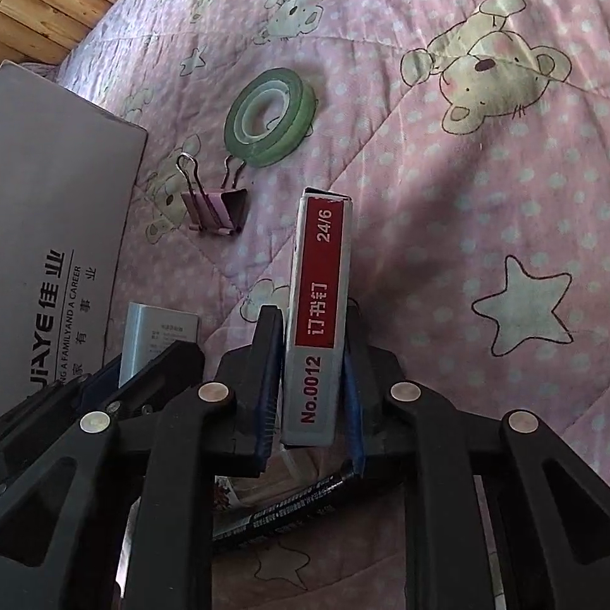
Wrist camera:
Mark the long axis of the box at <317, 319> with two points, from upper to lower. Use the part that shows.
<327, 189> and <305, 447>
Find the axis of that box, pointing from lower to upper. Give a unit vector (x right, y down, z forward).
[0.09, -0.99, 0.06]
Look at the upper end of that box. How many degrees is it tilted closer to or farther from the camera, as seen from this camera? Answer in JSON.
{"direction": "farther", "degrees": 2}
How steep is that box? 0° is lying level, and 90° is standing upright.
0°.
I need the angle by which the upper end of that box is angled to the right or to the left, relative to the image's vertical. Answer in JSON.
{"direction": "right", "degrees": 5}
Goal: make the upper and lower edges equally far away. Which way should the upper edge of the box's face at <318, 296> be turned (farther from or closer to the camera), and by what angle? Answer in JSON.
{"turn": "closer", "degrees": 5}
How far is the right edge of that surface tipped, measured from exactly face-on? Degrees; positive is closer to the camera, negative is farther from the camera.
-5
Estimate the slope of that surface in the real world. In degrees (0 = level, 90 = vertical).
40°.
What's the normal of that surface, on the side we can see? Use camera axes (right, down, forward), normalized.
[0.05, -0.07, -1.00]
